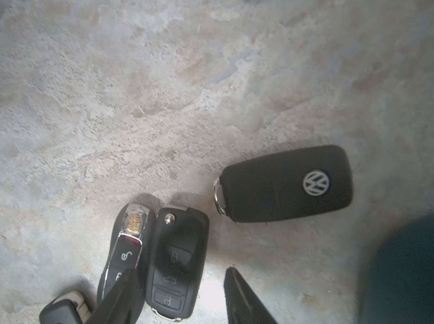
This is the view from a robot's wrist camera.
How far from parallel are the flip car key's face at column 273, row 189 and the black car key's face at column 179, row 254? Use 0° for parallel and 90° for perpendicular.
5°.
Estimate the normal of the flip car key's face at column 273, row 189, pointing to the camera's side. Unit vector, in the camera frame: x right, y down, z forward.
(-0.09, -0.01, -1.00)
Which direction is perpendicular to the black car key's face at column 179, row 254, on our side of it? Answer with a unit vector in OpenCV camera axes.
(-0.01, -0.04, -1.00)
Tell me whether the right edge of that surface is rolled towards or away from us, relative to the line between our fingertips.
Towards.
